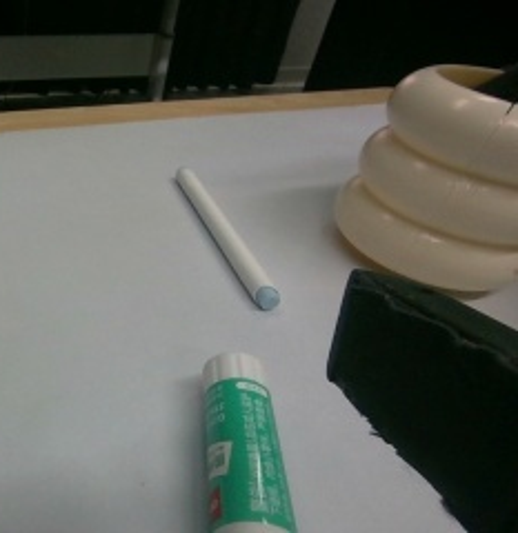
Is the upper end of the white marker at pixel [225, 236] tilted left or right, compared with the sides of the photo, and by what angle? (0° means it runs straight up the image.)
34° left
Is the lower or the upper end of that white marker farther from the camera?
the upper end
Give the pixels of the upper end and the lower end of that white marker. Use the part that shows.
[180, 169] and [273, 307]
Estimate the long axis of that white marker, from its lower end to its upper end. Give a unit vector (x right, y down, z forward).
(-0.40, -0.61, 0.68)
